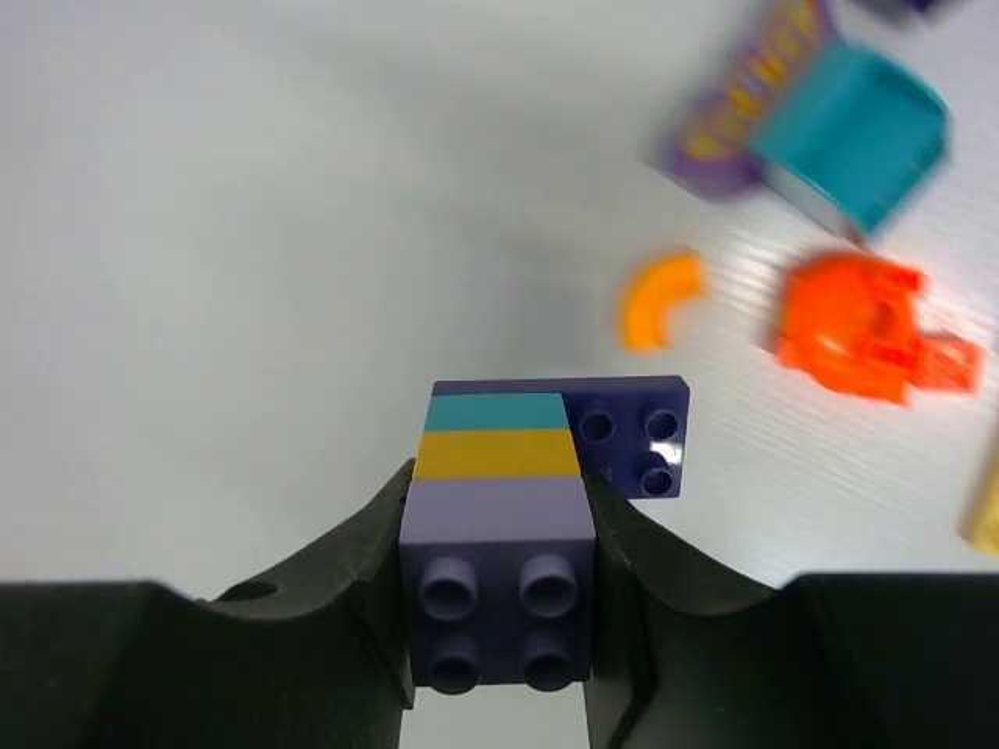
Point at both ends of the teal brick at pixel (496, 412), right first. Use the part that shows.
(567, 411) and (425, 414)
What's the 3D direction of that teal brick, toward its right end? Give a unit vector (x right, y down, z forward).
x=1.00, y=-0.02, z=-0.09
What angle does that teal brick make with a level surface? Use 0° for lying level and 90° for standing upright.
11 degrees
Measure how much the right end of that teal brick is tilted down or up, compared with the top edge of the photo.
1 degree up
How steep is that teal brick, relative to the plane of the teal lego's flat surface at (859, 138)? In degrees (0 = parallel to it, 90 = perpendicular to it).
1 degree
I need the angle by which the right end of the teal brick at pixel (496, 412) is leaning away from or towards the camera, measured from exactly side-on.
5 degrees towards the camera
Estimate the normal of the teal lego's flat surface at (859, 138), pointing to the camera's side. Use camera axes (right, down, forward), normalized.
x=-0.09, y=0.19, z=-0.98
